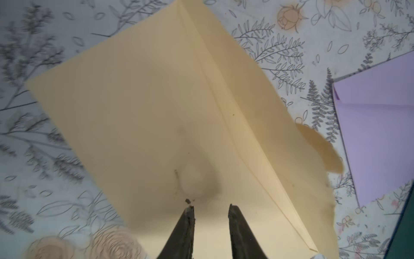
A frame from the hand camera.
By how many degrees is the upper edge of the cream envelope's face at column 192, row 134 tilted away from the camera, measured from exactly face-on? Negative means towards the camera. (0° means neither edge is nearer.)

-4

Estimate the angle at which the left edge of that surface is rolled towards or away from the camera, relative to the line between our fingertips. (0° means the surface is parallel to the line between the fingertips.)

towards by 8 deg

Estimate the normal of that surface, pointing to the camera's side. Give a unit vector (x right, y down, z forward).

[0.13, 0.04, -0.99]

